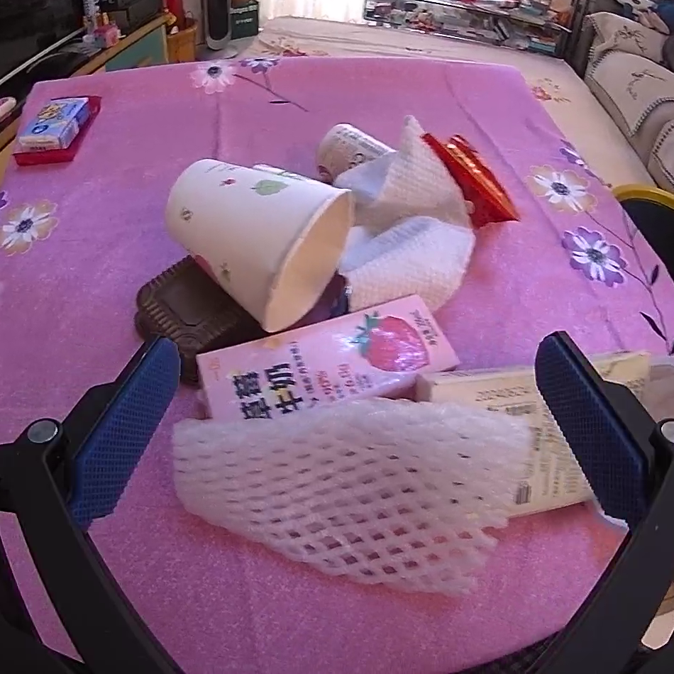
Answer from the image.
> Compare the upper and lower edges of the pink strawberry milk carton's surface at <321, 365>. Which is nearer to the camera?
lower
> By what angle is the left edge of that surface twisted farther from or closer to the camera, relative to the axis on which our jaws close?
4° closer
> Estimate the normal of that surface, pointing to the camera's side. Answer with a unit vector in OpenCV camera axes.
[0.06, -0.51, -0.86]
